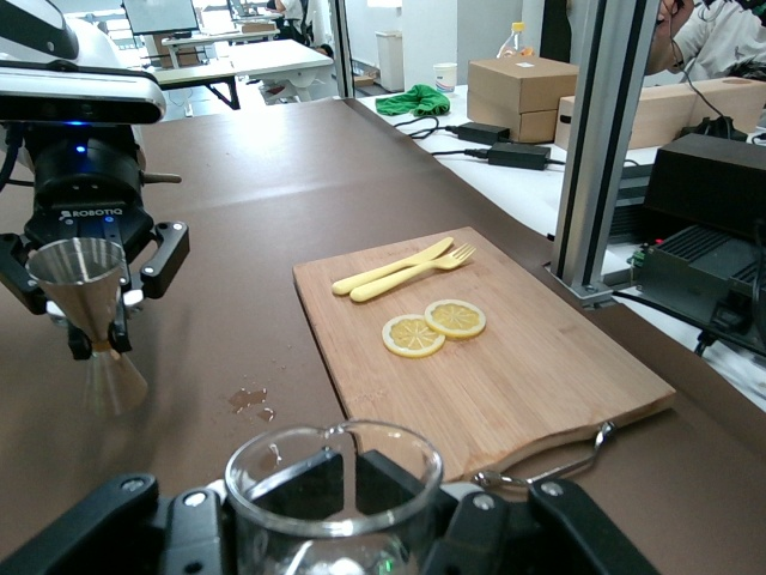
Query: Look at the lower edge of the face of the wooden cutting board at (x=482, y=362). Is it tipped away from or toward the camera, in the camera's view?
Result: toward
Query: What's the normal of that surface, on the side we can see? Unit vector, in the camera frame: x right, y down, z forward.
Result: [-0.06, -0.84, -0.55]
